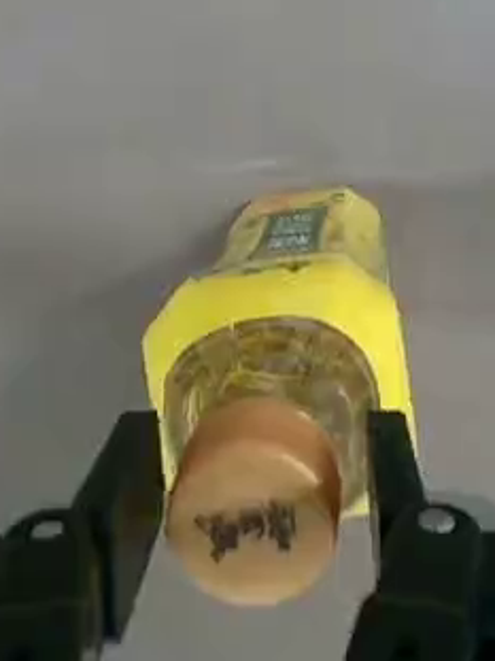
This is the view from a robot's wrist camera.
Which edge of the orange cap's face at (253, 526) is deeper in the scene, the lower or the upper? lower
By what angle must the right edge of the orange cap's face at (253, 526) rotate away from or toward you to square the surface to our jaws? turn it away from me by 3°
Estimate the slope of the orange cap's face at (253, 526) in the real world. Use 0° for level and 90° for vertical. 7°
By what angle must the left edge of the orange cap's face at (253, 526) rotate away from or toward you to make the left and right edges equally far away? turn it toward me by 8°
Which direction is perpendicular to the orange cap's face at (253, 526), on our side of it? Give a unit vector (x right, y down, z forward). x=-0.14, y=0.18, z=-0.97
